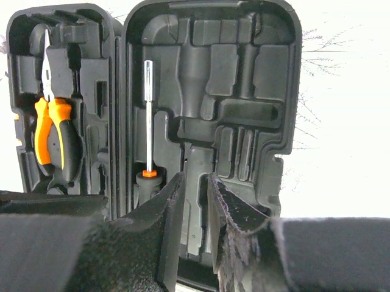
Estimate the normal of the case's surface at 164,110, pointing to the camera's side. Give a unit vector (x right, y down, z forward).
(-0.36, 0.17, -0.92)
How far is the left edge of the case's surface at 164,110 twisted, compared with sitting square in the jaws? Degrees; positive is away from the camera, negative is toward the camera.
20
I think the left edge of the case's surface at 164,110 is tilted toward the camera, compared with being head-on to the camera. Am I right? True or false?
False.
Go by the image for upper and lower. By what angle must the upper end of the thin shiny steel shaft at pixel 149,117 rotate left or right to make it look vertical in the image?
Turn it right by 1 deg.
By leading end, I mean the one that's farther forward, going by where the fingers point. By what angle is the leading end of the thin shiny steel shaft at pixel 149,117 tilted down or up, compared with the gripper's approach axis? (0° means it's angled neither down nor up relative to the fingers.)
Up by 53 deg.
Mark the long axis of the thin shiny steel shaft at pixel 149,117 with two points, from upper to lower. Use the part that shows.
148,60 and 150,171
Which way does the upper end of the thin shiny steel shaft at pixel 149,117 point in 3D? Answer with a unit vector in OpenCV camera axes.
(0.02, -0.97, -0.22)
